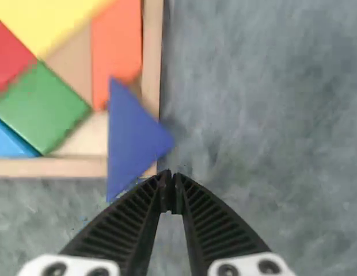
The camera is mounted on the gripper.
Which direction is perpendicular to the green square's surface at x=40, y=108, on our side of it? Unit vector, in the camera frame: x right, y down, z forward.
x=0.13, y=0.08, z=-0.99
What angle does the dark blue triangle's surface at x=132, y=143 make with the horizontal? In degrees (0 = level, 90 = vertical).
6°
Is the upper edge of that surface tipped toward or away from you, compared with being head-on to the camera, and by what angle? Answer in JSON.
{"direction": "toward", "degrees": 7}
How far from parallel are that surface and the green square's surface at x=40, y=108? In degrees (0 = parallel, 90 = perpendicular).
6°
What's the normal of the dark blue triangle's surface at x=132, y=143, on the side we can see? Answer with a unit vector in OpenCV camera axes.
x=0.23, y=0.11, z=-0.97
